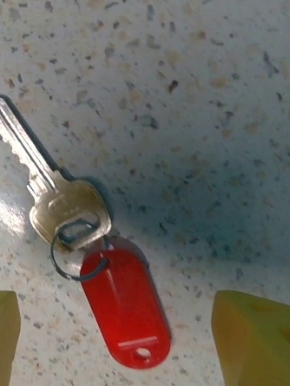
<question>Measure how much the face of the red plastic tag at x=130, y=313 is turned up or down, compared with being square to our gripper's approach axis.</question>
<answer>12° up</answer>
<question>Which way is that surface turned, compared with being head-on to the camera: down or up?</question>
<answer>down</answer>
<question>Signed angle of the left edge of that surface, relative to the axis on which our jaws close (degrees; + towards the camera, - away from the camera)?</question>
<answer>-6</answer>
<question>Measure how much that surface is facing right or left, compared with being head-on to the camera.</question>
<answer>4° left</answer>
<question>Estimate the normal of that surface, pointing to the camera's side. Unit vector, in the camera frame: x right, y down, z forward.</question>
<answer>[-0.01, 0.29, -0.96]</answer>
